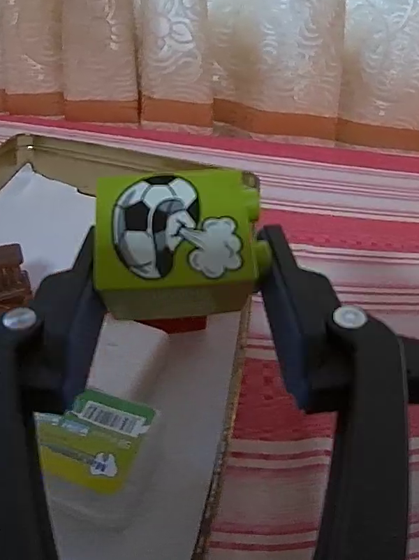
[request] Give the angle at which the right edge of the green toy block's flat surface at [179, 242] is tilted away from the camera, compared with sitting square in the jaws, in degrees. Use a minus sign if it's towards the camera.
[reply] 0
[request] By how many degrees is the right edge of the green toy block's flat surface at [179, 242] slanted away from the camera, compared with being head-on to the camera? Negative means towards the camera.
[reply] 1
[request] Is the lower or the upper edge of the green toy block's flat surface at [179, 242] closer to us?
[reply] Lower
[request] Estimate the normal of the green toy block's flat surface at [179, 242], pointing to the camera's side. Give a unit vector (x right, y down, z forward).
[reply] [0.07, -0.32, -0.95]
